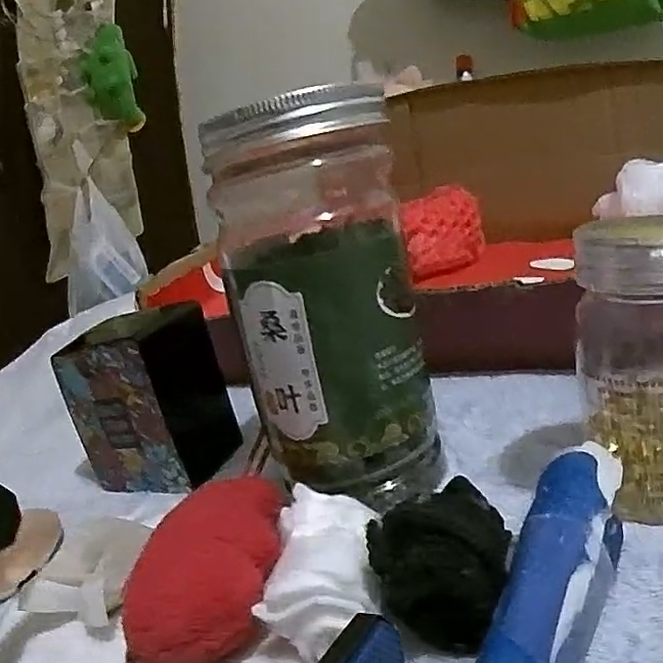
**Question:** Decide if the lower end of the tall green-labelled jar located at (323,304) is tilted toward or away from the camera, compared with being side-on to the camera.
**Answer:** away from the camera

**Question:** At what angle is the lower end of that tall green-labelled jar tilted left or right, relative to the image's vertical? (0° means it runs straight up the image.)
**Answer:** 12° right

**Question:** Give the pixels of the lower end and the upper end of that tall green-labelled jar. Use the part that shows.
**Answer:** (378,512) and (291,92)

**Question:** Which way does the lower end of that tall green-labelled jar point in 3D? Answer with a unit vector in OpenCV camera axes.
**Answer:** (0.24, 0.95, 0.22)

